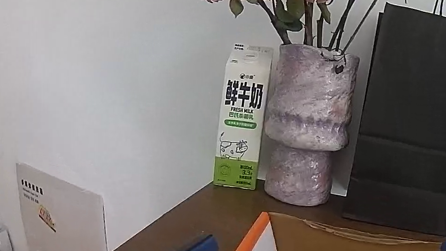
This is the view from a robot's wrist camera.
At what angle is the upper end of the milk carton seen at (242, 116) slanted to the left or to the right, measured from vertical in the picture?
To the right by 7 degrees
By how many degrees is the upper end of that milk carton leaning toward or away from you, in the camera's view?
Toward me by 7 degrees
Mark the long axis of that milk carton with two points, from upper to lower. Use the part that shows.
(251, 44) and (235, 188)
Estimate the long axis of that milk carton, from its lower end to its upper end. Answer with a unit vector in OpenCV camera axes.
(0.10, -0.98, -0.15)
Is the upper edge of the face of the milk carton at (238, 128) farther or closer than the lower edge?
Closer
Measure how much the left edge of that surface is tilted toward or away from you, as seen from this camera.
Away from me by 8 degrees
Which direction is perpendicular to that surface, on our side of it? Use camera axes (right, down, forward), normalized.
(-0.18, 0.14, -0.97)
